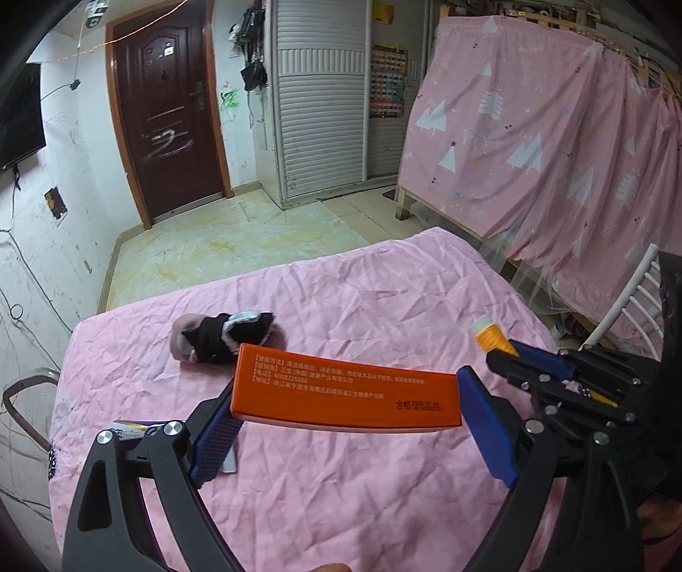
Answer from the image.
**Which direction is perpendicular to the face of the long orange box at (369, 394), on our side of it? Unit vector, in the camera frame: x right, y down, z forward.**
x=0.30, y=-0.51, z=-0.80

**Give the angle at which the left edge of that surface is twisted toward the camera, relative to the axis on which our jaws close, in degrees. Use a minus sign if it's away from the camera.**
19

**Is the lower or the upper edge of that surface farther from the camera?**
upper

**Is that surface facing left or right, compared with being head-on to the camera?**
right

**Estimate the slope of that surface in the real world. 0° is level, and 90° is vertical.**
23°

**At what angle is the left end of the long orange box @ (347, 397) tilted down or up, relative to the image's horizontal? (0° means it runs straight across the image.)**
up by 6°

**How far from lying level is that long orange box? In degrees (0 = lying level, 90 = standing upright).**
18°

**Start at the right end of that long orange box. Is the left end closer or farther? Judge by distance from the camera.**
closer

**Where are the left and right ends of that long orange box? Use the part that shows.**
(234, 379) and (463, 403)

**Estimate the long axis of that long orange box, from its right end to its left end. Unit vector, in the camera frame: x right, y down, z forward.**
x=-0.95, y=-0.22, z=-0.21

